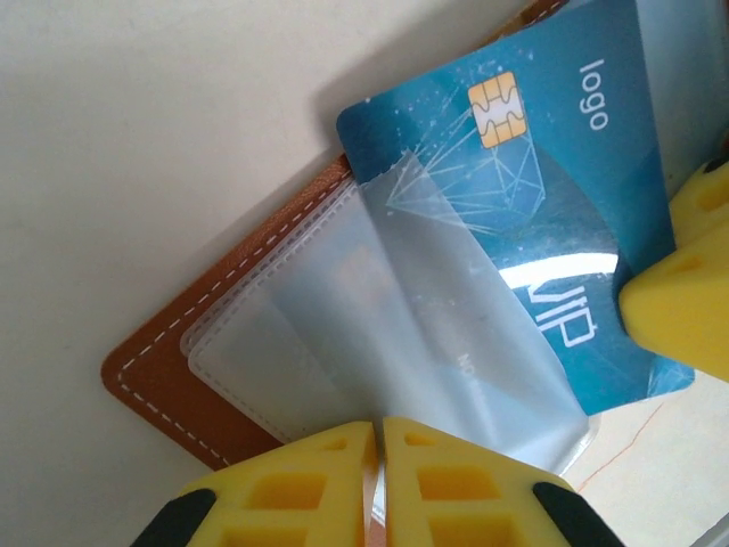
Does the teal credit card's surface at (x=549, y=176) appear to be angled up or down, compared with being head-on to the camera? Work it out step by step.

Normal (right, down, forward): x=0.13, y=0.37, z=-0.92
Result: down

